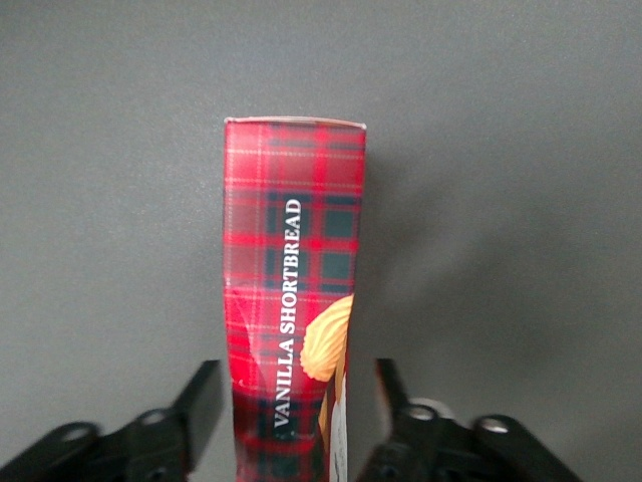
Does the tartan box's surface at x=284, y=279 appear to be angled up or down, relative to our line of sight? down
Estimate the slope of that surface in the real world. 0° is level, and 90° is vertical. 3 degrees
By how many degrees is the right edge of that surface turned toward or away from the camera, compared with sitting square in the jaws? away by 1 degree
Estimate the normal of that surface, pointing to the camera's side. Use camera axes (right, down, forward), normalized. [0.01, 0.14, -0.99]
